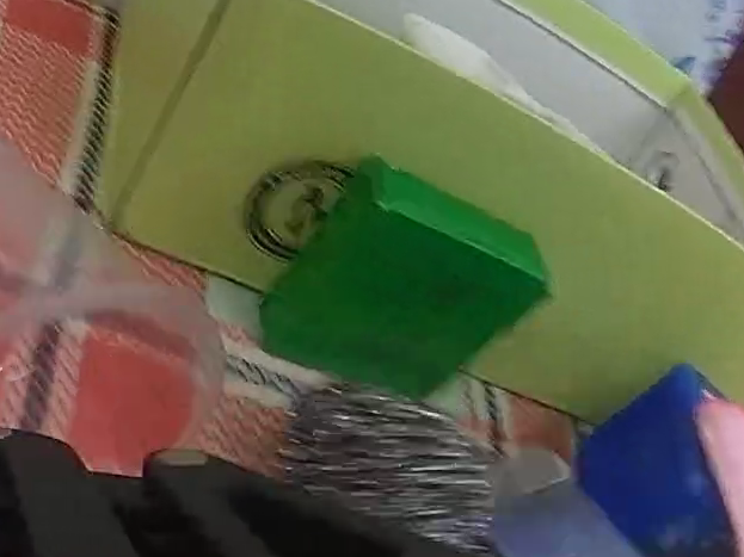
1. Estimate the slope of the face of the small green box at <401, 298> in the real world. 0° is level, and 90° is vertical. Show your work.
Normal (right, down, forward): x=0.13, y=0.71, z=-0.69
Up: x=0.58, y=-0.64, z=-0.50
Result: 88°.
